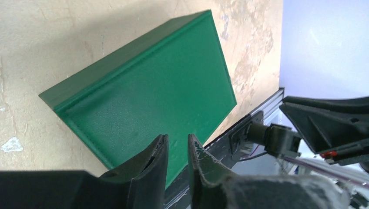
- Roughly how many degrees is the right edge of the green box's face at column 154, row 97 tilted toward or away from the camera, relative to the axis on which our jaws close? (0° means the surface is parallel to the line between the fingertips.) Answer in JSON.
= {"direction": "away", "degrees": 43}
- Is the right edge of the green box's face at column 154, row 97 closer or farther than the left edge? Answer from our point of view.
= Farther
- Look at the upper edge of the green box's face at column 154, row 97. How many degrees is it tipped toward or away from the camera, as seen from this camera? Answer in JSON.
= {"direction": "toward", "degrees": 8}
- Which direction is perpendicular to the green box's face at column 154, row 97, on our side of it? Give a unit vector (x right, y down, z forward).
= [0.68, 0.15, -0.72]
